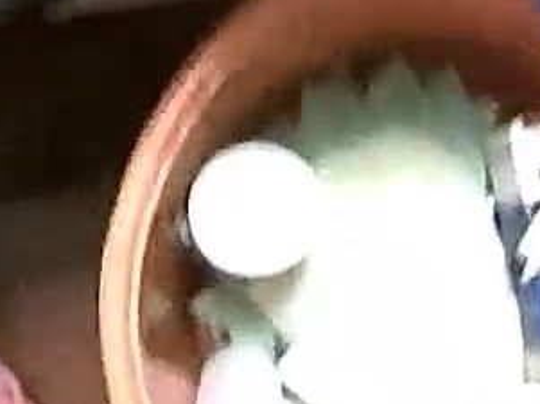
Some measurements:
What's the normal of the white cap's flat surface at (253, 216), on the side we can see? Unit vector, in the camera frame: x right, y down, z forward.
x=0.10, y=0.09, z=-0.99
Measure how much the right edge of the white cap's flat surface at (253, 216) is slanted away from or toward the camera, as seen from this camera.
5° away
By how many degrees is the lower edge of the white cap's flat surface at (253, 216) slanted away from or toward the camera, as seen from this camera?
6° away
